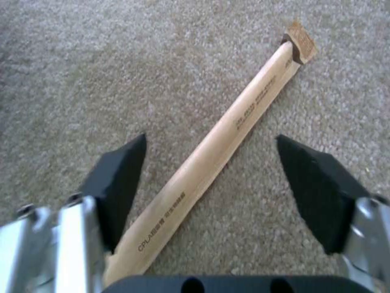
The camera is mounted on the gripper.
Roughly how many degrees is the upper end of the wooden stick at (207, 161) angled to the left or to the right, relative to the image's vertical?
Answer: To the right by 38°.
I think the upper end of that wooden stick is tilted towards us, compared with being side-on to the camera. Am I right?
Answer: No.
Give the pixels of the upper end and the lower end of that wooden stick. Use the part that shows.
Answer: (307, 34) and (107, 286)
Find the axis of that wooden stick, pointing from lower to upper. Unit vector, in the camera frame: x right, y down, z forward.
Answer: x=0.72, y=-0.65, z=0.24
